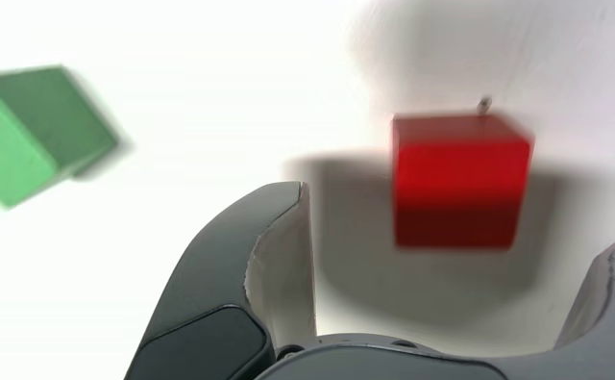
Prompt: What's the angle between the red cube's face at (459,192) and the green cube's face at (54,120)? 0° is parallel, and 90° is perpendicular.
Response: 88 deg

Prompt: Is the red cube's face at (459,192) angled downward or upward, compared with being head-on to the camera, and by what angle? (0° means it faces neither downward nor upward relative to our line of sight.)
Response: 23 deg downward

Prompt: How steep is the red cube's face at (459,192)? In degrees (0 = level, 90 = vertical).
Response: 2 deg

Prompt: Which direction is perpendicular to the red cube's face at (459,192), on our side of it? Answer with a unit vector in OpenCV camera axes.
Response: x=-0.14, y=0.37, z=-0.92

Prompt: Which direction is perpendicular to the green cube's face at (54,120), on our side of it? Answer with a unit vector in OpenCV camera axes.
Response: x=0.87, y=-0.37, z=-0.32

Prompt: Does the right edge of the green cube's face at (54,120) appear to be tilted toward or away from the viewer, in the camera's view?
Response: away from the viewer

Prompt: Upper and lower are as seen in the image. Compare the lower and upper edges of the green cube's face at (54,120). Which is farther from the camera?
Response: the upper edge

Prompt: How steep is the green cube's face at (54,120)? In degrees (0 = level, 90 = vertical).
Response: 89 deg

